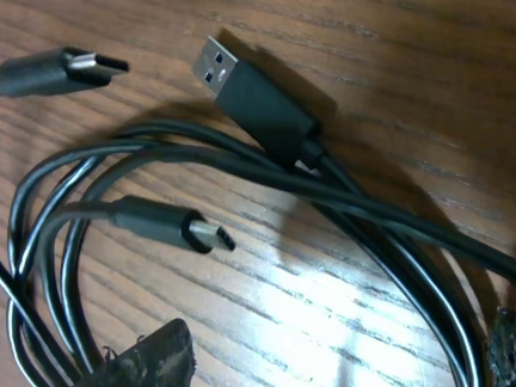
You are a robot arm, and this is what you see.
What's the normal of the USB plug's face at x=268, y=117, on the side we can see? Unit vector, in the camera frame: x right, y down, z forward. [-0.50, 0.21, -0.84]
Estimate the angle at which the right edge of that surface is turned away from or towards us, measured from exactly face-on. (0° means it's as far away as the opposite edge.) 29° towards
